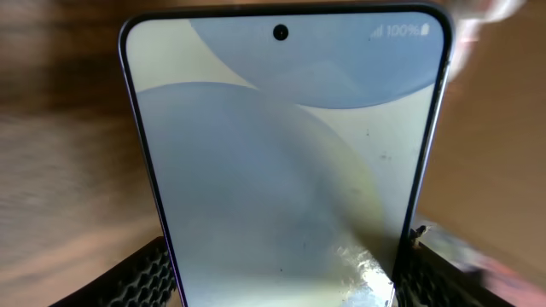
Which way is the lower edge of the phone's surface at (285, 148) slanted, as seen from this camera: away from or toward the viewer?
Away from the viewer.

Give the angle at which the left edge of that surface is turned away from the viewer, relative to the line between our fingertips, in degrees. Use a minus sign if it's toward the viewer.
2

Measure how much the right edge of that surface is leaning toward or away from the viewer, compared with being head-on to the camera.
0 deg.

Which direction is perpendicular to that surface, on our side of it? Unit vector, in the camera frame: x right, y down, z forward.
[-0.03, 0.40, -0.92]

